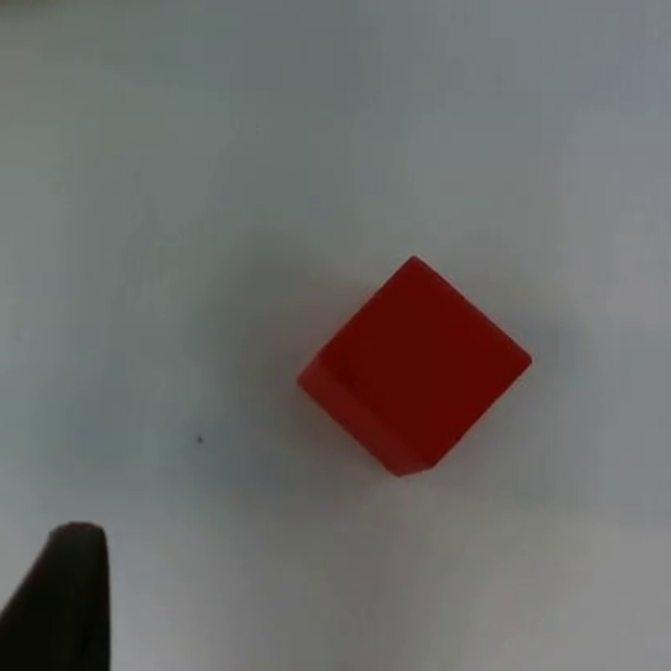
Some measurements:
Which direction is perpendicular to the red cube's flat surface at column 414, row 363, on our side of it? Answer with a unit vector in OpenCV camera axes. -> (0.13, -0.21, -0.97)
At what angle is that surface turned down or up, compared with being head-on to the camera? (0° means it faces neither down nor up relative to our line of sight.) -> up by 11°
